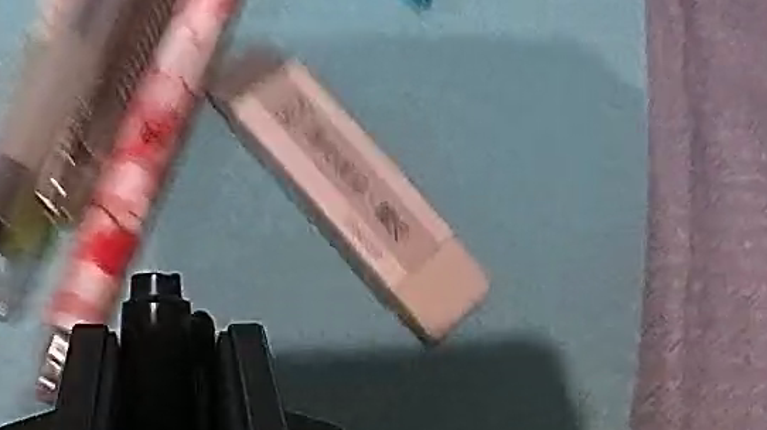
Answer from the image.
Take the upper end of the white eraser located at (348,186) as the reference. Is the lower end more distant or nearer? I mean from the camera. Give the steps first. Ends: lower (465,319); upper (229,55)
Axis, upper to lower (right, down, forward): (0.66, 0.74, -0.14)
Result: nearer
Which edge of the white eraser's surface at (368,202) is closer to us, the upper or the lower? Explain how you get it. Normal (right, down, forward): (0.14, -0.31, -0.94)
Result: the lower edge
